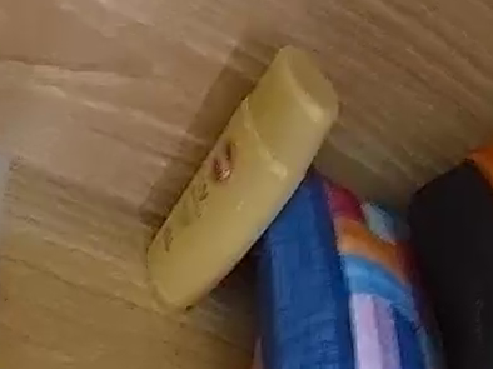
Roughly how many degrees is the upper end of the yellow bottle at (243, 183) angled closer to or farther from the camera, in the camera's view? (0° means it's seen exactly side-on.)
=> Closer to the camera by 29°
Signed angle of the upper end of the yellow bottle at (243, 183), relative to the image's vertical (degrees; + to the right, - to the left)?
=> 35
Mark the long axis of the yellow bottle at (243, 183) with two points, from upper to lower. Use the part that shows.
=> (319, 63) and (158, 297)
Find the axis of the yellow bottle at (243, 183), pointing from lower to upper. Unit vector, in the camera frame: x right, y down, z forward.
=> [0.54, -0.70, -0.47]
